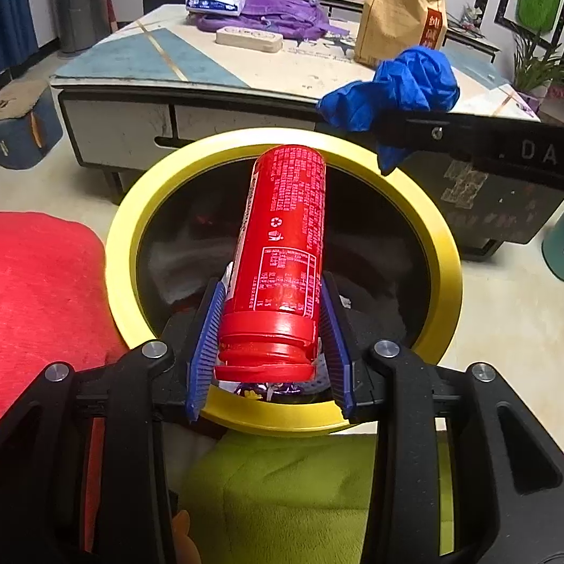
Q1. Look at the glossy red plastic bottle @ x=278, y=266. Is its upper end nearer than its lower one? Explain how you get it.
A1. Ends: upper x=293, y=144; lower x=261, y=388
Axis, lower to upper (right, down, forward): (0.12, -0.94, 0.31)
Result: No

